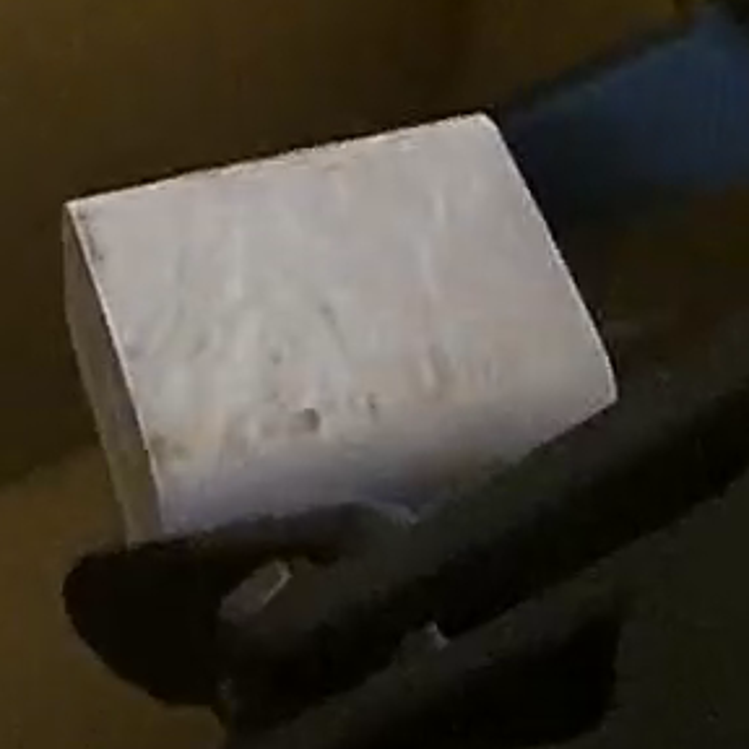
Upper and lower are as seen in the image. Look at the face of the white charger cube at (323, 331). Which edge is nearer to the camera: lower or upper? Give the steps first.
Normal (right, down, forward): (0.15, -0.53, -0.84)
Result: Lower
